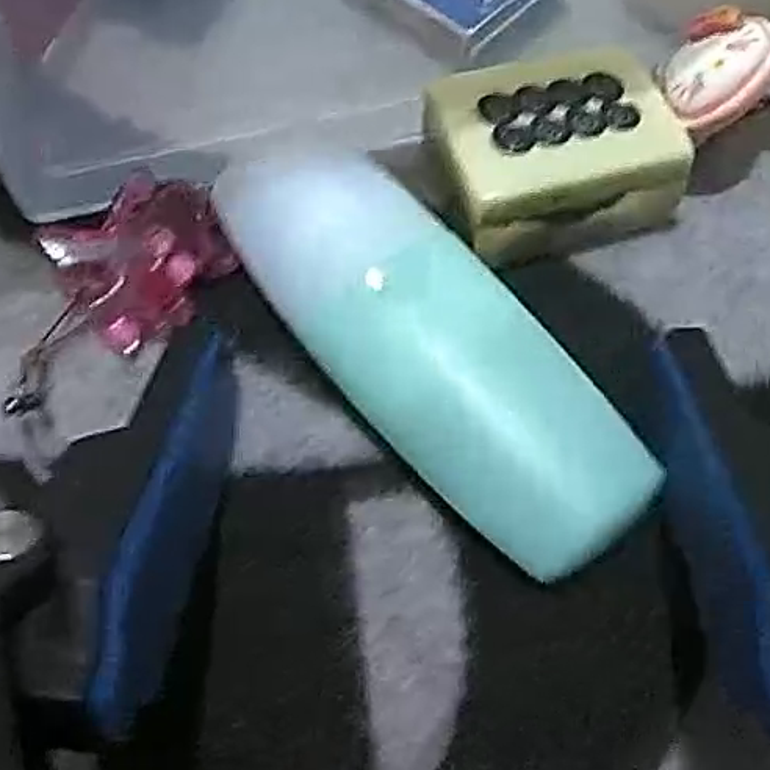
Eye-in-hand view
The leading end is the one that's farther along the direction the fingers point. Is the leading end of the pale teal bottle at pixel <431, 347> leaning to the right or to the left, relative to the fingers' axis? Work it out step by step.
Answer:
Ends: upper <252, 149>; lower <616, 538>
Axis, lower to upper (right, down, forward): [-0.63, -0.72, 0.30]
Fingers: [0.05, -0.53, 0.85]
Result: to the left
